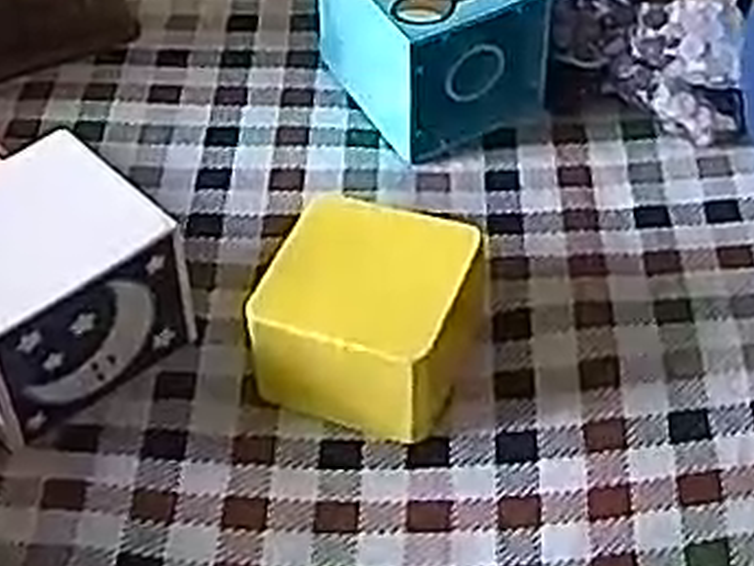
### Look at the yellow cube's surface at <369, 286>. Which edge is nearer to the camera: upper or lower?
lower

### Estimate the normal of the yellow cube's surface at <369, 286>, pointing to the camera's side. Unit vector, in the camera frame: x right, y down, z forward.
[-0.05, -0.60, -0.80]

